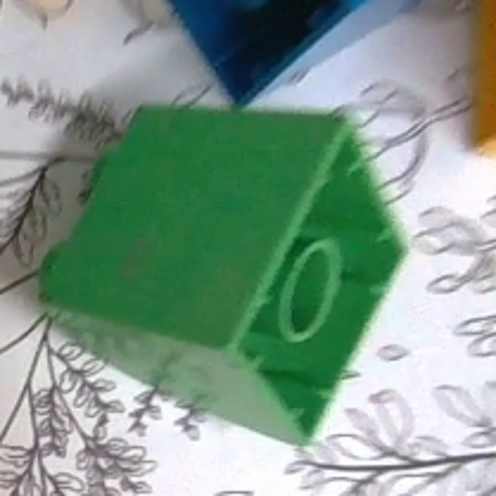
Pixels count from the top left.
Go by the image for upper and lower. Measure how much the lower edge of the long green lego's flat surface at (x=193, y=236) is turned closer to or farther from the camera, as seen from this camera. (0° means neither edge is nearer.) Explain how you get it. Normal (right, down, forward): (-0.34, -0.50, -0.80)
Result: Closer by 33°.
